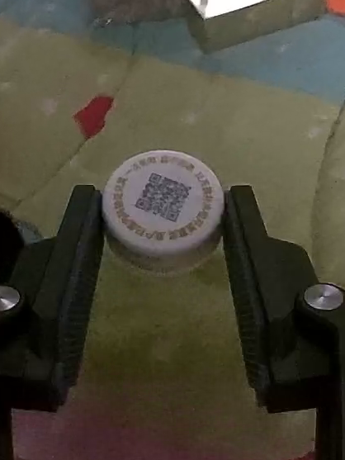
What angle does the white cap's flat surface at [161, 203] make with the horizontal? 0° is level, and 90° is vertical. 5°
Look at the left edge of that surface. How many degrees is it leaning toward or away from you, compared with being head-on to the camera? 3° away
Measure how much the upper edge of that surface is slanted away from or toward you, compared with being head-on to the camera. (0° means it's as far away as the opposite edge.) 26° away
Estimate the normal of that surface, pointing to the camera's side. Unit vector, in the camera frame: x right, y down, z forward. x=-0.03, y=-0.39, z=-0.92
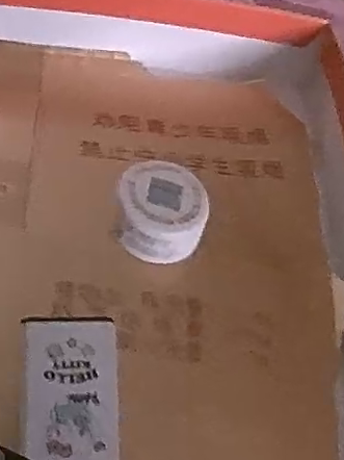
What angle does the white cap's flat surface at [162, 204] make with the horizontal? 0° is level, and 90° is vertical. 1°
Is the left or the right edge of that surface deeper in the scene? right
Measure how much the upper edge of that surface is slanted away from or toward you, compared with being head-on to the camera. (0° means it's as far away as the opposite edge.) 37° away
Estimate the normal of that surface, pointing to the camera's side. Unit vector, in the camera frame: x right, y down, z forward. x=0.24, y=-0.56, z=-0.80
